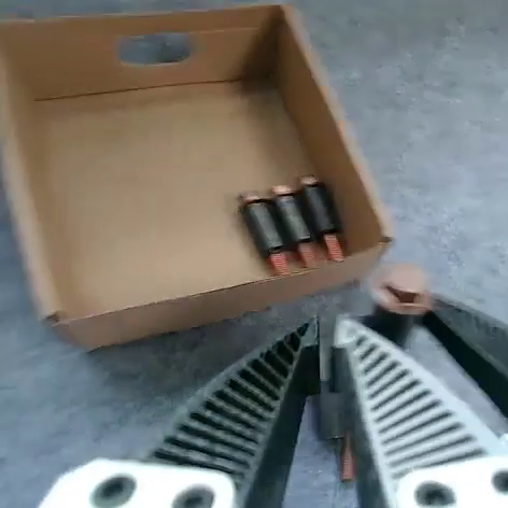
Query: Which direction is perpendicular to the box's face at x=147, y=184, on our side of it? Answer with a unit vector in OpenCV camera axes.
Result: [0.07, -0.40, -0.92]
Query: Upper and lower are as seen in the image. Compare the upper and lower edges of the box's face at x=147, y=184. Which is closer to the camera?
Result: The lower edge
